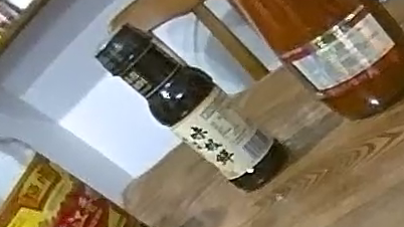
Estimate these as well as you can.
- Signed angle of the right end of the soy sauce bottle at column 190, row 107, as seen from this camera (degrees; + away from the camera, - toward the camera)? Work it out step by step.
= Ends: right column 268, row 181; left column 111, row 37
Axis, left to right (right, down, forward): (0.69, 0.71, 0.15)
Result: 8
